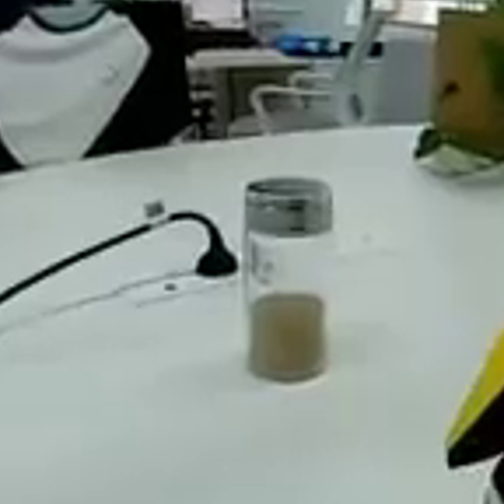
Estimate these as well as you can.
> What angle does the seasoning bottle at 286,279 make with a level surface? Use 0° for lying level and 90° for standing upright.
89°.
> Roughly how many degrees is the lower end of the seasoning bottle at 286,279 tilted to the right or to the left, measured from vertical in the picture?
2° left.
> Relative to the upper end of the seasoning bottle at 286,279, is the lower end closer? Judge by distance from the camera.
No.
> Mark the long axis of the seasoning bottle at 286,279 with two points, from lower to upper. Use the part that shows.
284,379 and 291,179
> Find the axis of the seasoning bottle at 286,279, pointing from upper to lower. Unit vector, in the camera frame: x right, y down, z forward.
x=-0.01, y=0.95, z=0.32
